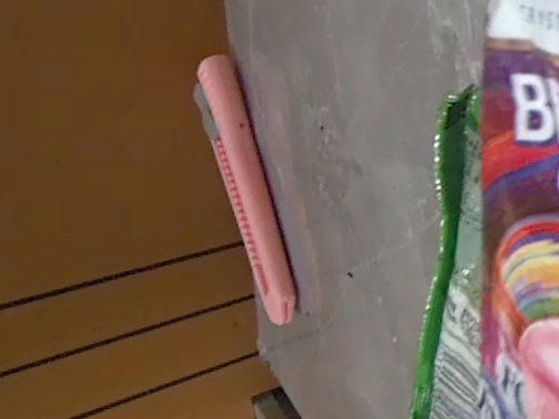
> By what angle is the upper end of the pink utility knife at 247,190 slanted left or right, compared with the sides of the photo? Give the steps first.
Ends: upper 209,57; lower 285,323
Result: Left by 16 degrees
